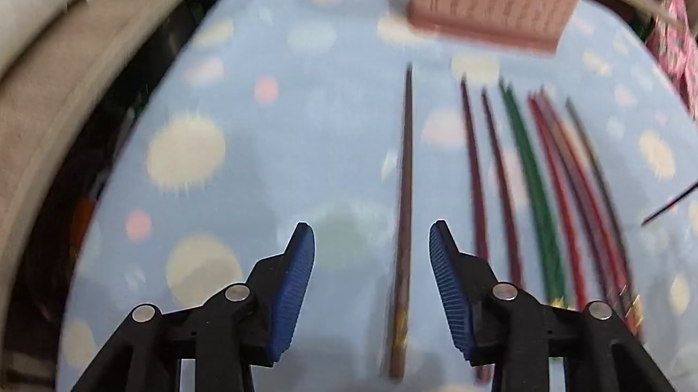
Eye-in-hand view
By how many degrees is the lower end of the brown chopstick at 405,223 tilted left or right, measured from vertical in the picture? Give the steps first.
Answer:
Ends: lower 395,380; upper 408,64
Result: left by 2°
